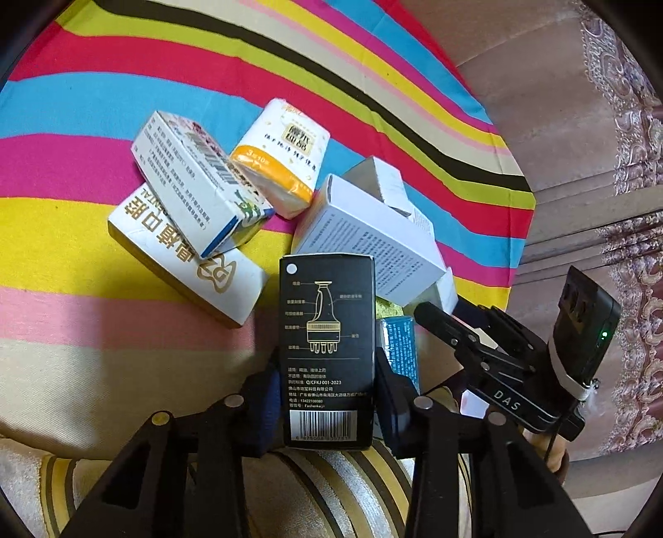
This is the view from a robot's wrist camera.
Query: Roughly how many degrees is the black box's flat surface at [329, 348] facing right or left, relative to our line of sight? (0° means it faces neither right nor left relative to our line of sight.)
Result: 3 deg left
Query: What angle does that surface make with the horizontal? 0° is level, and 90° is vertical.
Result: 45 deg
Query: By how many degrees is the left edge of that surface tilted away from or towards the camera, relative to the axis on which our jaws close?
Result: 5 deg away
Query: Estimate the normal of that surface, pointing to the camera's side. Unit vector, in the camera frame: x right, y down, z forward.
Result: x=-0.05, y=-0.13, z=-0.99
